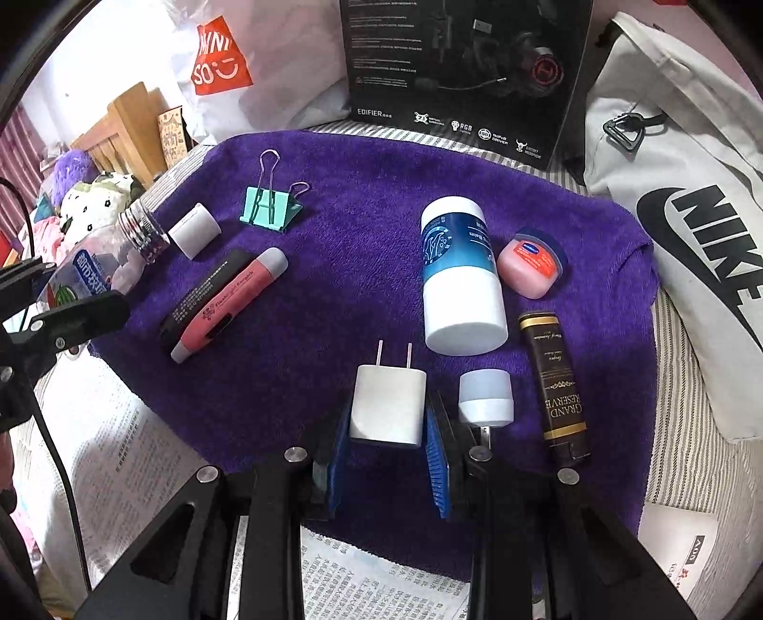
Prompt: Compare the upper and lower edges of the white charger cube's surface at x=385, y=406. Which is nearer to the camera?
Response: Lower

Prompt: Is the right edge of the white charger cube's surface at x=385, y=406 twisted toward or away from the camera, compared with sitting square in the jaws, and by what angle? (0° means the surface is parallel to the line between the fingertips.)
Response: 1 degree toward

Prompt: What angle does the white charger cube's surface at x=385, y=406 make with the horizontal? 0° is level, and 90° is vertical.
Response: 1 degree

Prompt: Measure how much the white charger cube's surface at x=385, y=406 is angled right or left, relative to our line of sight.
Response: 2 degrees left

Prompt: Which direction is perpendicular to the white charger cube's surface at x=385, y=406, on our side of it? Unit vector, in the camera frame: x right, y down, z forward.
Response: x=-0.04, y=-0.51, z=-0.86

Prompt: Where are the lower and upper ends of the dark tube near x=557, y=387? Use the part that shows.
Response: x=569, y=467 and x=538, y=308

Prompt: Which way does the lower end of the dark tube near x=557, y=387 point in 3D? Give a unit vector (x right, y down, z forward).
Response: x=0.03, y=0.87, z=-0.50

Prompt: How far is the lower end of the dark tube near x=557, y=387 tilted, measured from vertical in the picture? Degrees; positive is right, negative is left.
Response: 11

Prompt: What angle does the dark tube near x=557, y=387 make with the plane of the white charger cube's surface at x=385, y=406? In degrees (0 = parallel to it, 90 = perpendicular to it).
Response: 1 degree

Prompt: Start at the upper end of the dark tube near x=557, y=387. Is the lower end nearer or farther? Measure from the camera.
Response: Nearer

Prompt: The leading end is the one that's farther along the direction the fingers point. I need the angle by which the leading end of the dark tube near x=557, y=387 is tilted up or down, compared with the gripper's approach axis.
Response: 48 degrees up

